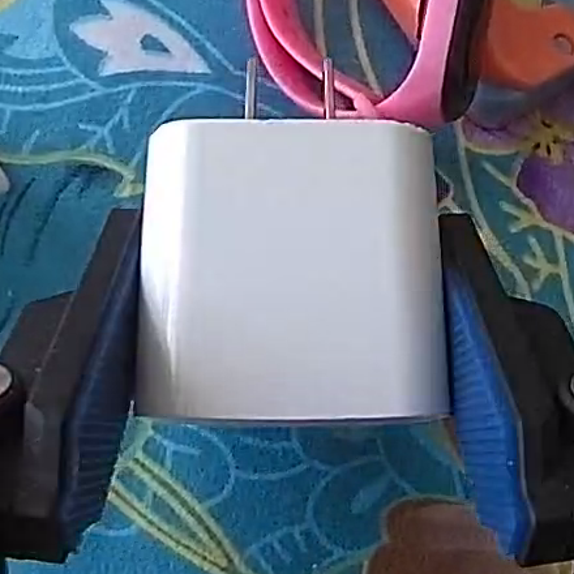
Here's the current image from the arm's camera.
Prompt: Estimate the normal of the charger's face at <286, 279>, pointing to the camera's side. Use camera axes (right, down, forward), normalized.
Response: [0.01, -0.15, -0.99]

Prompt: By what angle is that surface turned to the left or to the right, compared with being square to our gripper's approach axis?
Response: 1° left

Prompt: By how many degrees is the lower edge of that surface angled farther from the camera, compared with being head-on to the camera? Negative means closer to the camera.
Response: -9

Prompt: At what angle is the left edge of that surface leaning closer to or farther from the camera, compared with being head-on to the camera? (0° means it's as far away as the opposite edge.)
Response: 0°

